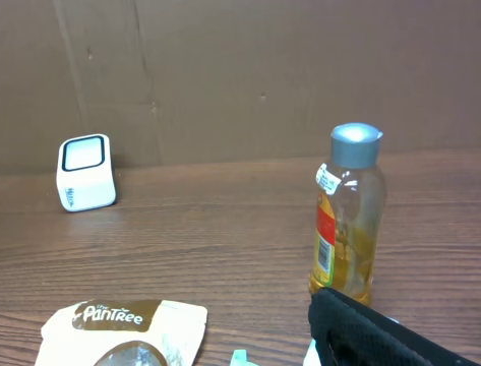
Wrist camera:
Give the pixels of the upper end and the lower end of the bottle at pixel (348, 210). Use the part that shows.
(357, 123) and (339, 298)

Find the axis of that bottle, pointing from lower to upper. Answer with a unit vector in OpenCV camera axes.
(-0.02, -0.93, -0.37)

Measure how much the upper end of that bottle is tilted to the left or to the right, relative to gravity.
0°

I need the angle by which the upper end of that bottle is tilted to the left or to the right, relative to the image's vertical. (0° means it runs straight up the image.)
right by 6°

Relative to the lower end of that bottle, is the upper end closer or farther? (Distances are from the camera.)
closer

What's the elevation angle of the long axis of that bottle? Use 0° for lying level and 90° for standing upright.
84°

